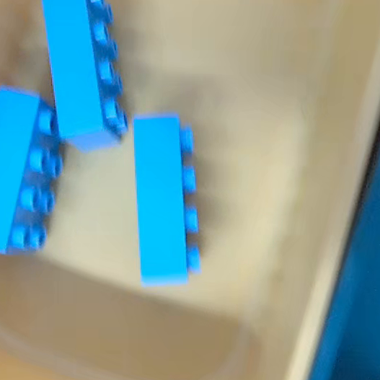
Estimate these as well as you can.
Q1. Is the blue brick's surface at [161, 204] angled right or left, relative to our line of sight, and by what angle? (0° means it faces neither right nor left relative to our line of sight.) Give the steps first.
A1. Normal (right, down, forward): [-0.06, -0.11, -0.99]
Result: 7° left

